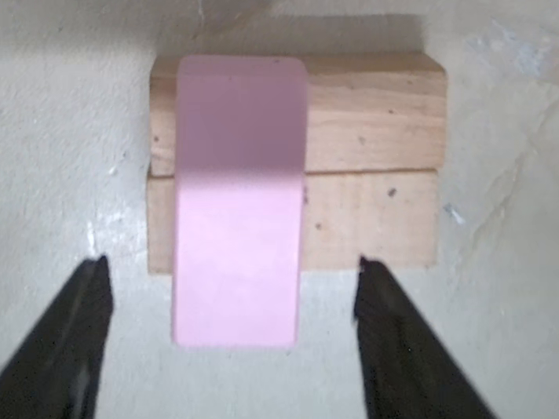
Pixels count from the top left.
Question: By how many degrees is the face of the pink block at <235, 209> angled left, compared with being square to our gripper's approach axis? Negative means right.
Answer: 0

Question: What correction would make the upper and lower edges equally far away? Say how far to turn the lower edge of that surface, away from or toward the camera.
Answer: Turn it toward the camera by 30 degrees

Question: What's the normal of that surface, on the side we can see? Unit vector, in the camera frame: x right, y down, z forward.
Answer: x=0.09, y=0.50, z=-0.86

